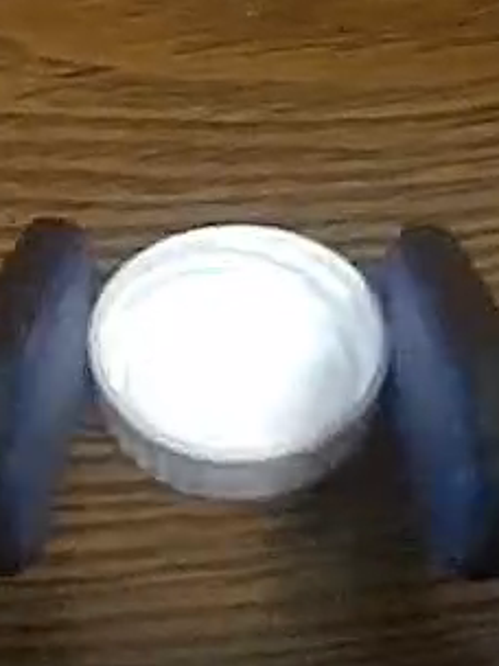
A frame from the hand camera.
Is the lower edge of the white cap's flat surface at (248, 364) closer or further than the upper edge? Closer.
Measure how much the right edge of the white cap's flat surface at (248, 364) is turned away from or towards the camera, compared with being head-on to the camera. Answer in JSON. {"direction": "towards", "degrees": 2}
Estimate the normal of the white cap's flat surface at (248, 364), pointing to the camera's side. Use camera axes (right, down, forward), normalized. x=-0.03, y=-0.31, z=-0.95
